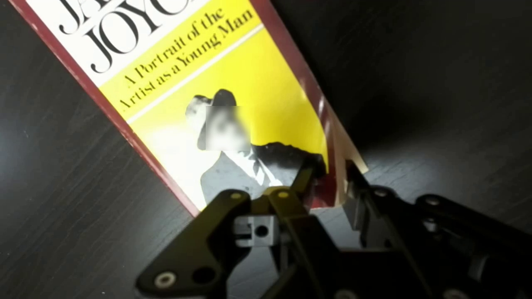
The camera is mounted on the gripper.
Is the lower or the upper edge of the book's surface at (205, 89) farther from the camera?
the lower edge
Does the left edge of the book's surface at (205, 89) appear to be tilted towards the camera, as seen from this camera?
no
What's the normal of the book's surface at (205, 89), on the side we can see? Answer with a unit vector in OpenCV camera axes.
(-0.18, 0.36, -0.91)
